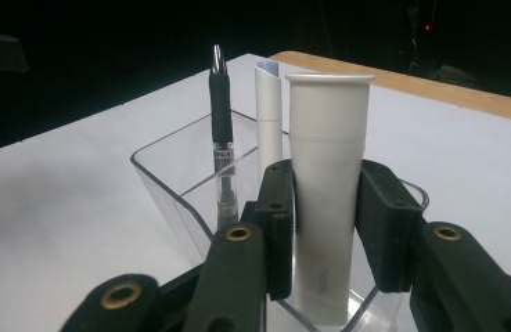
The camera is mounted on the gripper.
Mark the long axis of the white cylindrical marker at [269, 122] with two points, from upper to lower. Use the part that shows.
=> [267, 61] and [270, 181]
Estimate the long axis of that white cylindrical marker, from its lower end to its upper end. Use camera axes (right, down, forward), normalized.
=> x=-0.04, y=-0.97, z=-0.23
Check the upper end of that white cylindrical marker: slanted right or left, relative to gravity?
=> Right.
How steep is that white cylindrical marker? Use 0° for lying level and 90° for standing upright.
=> 65°.
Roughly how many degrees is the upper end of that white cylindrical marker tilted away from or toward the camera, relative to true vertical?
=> Away by 24°.
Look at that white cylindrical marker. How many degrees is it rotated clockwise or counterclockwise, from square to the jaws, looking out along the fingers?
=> Counterclockwise by 1°.
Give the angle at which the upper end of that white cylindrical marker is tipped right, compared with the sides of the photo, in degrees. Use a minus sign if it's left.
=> -1
